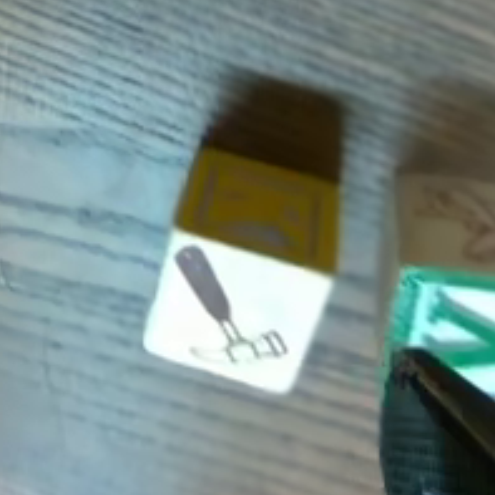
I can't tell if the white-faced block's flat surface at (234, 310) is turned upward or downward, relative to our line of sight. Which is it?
down
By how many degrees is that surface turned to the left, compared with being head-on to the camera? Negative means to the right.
9
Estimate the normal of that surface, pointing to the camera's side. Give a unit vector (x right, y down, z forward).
[-0.10, 0.59, -0.80]
